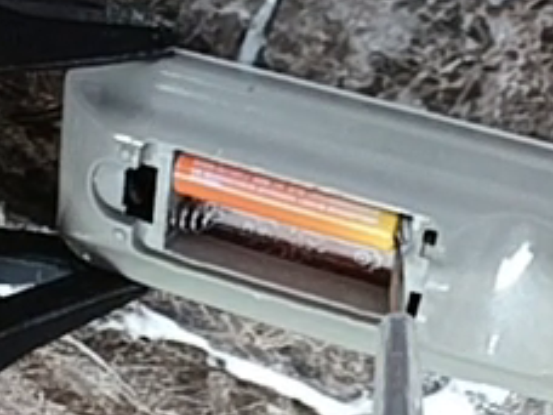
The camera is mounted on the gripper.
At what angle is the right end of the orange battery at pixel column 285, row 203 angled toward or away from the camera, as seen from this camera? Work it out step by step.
Ends: right column 399, row 237; left column 172, row 169
Axis, left to right (right, down, forward): [0.94, 0.28, -0.21]
Result: toward by 12°
